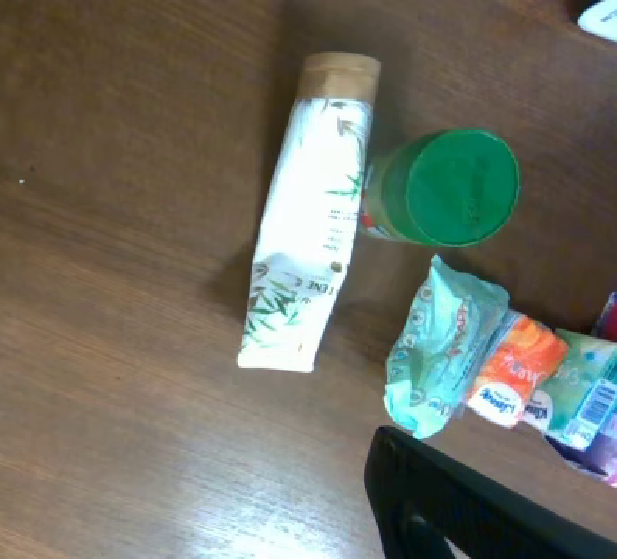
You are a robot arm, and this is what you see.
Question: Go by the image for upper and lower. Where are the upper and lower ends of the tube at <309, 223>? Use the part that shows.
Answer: <348, 53> and <274, 376>

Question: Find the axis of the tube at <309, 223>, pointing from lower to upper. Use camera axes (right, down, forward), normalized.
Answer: x=0.22, y=-0.98, z=-0.05

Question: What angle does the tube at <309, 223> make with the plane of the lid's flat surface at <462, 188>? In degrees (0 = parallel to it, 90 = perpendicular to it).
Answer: 1°

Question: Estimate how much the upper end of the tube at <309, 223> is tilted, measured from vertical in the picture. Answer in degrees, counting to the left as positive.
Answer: -13

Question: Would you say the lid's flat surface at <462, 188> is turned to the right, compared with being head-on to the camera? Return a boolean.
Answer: true

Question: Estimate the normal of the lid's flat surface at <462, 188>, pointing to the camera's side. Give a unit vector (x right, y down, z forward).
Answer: x=0.37, y=0.15, z=-0.92

